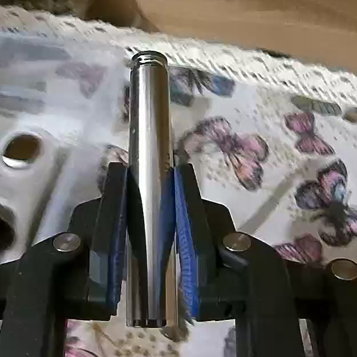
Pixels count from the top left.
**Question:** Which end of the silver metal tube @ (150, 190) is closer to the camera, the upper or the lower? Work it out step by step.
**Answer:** Ends: lower (151, 327); upper (149, 51)
Axis, upper to lower (right, down, forward): x=0.05, y=0.92, z=-0.38
Result: The lower end

